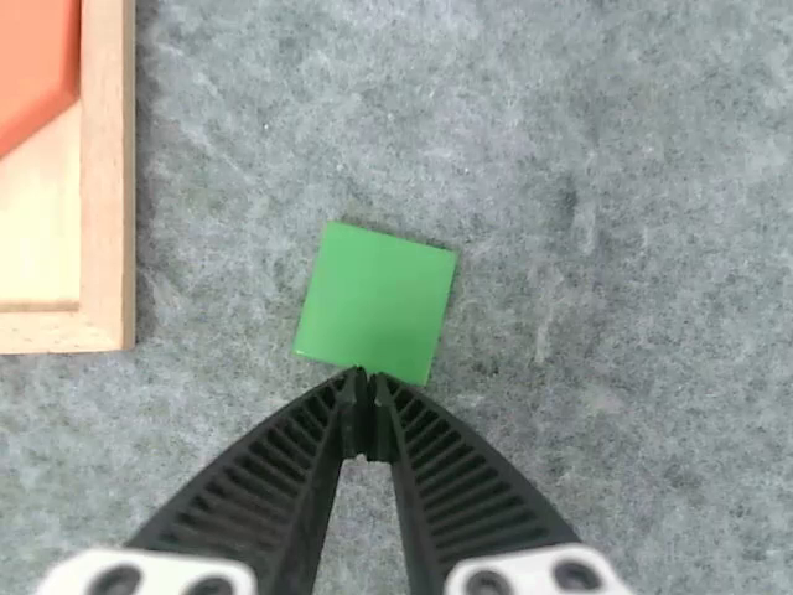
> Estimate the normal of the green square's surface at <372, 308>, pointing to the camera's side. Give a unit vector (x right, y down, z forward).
x=0.13, y=-0.05, z=-0.99
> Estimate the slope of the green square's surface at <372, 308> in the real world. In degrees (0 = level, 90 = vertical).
2 degrees
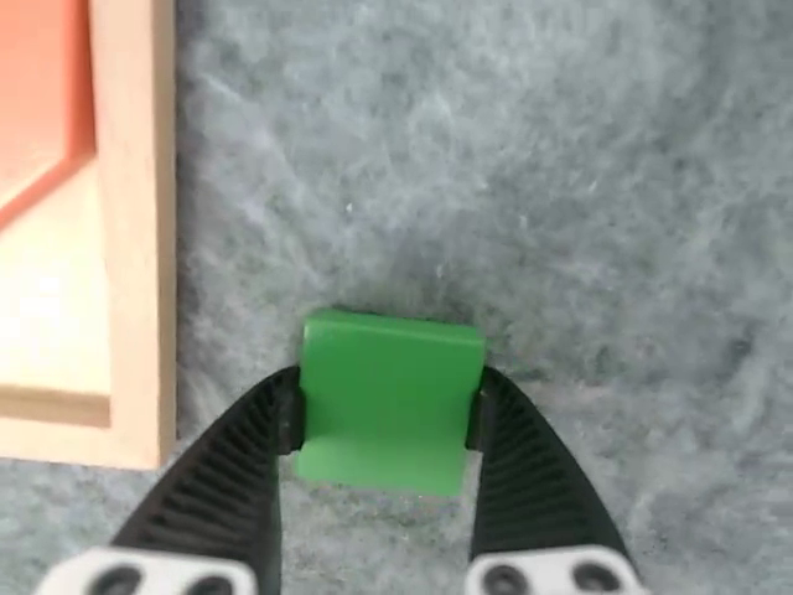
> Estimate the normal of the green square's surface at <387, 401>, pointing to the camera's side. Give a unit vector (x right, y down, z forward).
x=-0.04, y=0.31, z=-0.95
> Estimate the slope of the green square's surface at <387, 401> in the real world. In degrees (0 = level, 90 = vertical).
3 degrees
